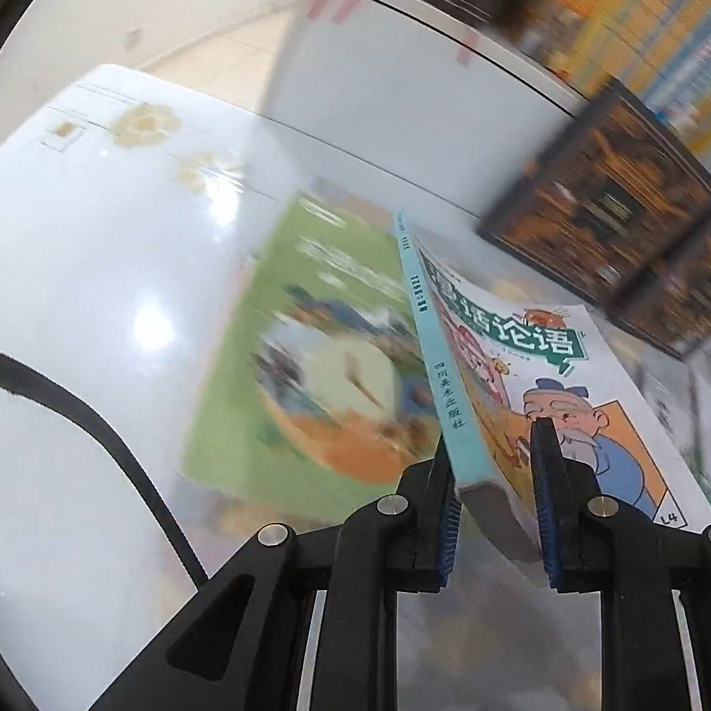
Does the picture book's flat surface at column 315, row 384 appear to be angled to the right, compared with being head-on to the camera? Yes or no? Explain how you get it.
Normal (right, down, forward): x=0.34, y=-0.47, z=-0.81
Result: yes
